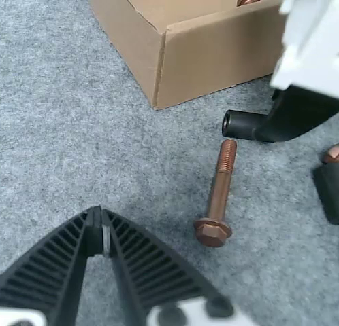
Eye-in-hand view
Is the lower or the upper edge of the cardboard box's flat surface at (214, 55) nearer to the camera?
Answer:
Upper
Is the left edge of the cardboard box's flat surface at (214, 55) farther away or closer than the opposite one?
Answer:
Closer
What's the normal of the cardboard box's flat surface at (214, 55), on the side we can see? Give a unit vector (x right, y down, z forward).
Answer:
(0.41, 0.81, -0.41)
